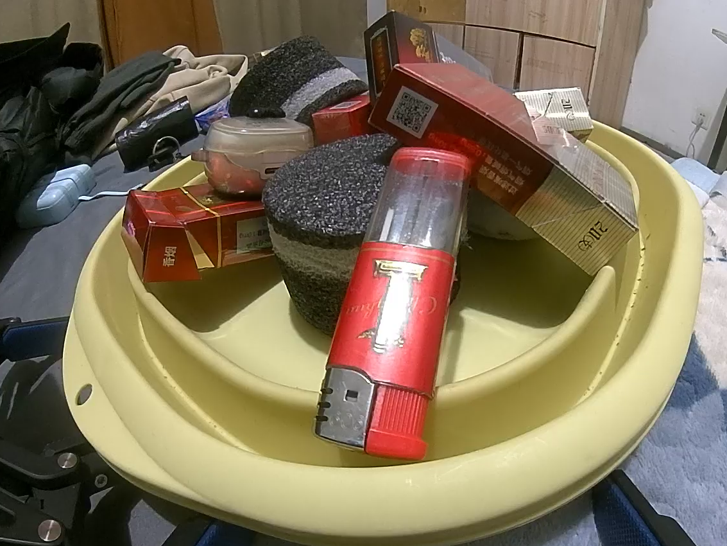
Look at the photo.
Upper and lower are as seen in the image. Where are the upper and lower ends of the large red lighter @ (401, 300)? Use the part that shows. (435, 148) and (370, 454)
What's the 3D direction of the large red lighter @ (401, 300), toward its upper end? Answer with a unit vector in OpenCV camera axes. (0.22, -0.85, 0.47)
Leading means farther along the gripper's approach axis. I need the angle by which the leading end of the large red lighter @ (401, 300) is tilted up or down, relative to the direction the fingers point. 58° up
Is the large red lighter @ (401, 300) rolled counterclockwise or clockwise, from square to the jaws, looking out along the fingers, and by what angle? 11° clockwise
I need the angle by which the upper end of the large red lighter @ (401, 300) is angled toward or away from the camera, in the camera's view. 30° away
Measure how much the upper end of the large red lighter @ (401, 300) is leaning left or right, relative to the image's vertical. 12° right
